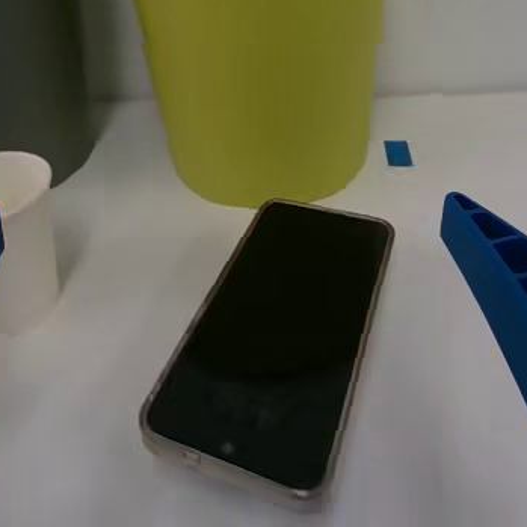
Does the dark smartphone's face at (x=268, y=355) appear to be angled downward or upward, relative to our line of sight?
up
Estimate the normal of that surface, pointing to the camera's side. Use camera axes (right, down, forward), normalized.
[-0.04, -0.74, -0.67]
